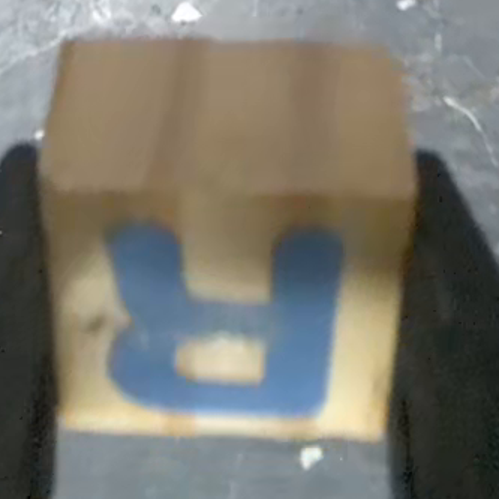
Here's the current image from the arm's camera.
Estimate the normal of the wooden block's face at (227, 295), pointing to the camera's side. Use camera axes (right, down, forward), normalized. x=0.00, y=0.79, z=-0.61
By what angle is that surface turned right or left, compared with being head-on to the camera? 2° left
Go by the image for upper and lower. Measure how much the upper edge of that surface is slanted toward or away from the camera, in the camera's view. 54° toward
